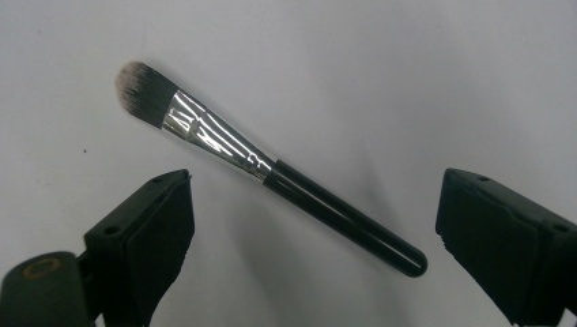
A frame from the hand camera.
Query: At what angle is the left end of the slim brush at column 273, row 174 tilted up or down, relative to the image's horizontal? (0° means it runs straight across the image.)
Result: up by 32 degrees
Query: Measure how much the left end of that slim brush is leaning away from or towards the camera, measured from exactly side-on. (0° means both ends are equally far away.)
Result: 0 degrees
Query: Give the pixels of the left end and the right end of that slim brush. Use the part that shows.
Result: column 117, row 75 and column 425, row 270
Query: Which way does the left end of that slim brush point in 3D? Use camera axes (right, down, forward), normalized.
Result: [-0.84, -0.53, -0.02]
